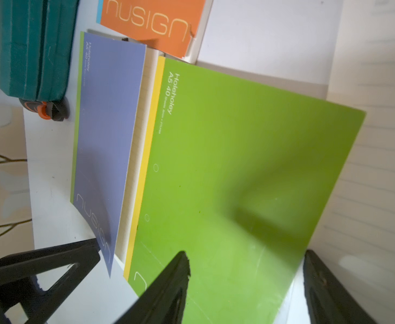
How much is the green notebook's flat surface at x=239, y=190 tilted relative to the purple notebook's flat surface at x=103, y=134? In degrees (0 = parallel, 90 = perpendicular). 5°.
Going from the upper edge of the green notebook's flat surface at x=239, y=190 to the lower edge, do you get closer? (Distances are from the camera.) Nope.
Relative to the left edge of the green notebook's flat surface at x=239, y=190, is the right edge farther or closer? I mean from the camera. Closer.
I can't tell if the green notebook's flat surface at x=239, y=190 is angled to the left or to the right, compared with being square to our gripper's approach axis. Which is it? Left.
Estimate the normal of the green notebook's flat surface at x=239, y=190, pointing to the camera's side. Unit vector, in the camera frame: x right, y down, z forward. (-0.65, 0.10, -0.75)
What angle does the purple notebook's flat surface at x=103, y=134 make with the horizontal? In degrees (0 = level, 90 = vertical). 4°.
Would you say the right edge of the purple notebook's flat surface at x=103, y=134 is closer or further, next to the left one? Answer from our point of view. Closer.
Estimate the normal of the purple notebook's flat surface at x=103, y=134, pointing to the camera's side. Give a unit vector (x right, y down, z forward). (-0.70, 0.06, -0.71)
